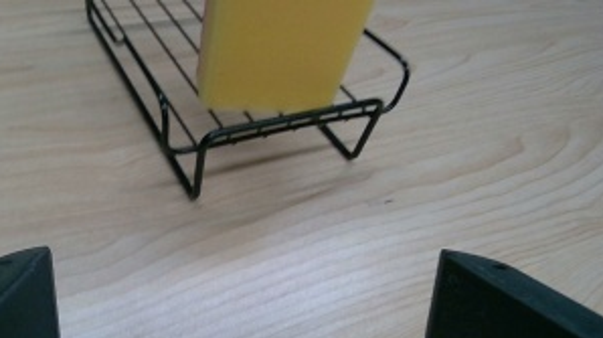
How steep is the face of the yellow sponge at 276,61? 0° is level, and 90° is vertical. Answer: 89°.
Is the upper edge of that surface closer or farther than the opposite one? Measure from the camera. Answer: Closer.
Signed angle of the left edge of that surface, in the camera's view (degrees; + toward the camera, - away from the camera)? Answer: 15
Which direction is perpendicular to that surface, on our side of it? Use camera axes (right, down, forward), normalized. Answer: (0.25, 0.69, -0.68)
